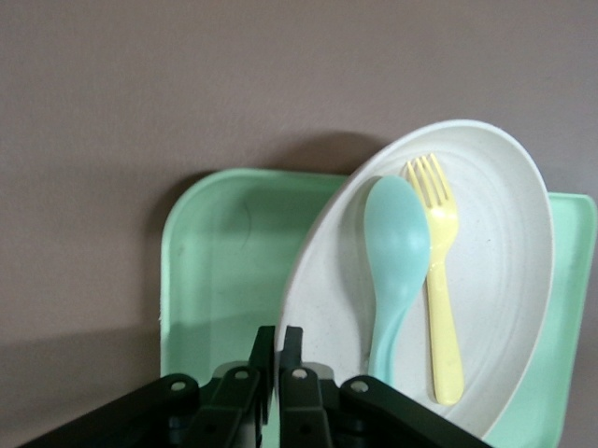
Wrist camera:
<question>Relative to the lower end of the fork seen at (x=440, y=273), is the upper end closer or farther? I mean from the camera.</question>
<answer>Closer</answer>
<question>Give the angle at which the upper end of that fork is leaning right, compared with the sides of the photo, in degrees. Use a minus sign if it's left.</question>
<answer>-3</answer>
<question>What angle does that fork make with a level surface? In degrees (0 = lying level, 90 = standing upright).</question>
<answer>3 degrees</answer>
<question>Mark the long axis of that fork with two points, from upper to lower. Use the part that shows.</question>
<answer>(x=434, y=153) and (x=445, y=404)</answer>
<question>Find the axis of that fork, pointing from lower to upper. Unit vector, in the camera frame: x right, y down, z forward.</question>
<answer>(-0.16, -0.95, -0.28)</answer>
